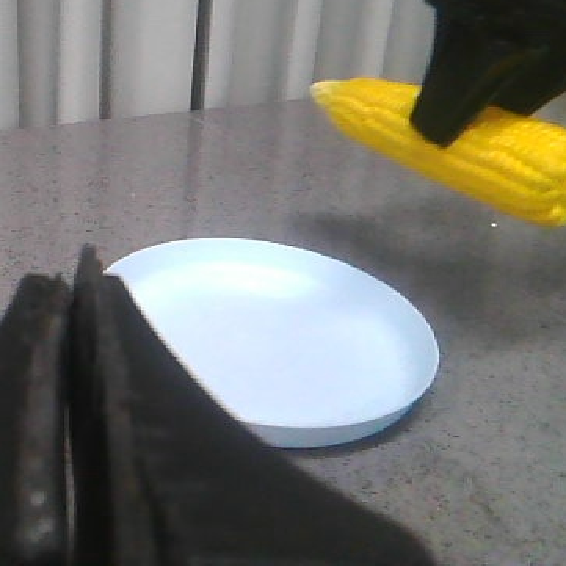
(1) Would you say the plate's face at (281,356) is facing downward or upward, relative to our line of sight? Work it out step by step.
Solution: Normal (right, down, forward): [0.11, -0.86, -0.49]
Result: Upward.
